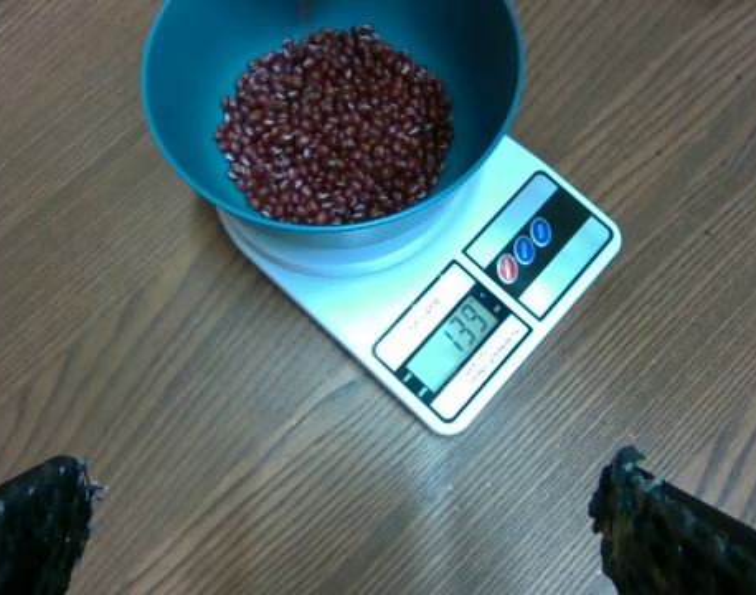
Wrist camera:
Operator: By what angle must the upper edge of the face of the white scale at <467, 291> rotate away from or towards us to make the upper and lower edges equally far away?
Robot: Turn it 14 deg towards us
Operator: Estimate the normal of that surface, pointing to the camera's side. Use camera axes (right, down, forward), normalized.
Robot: x=0.07, y=-0.22, z=-0.97
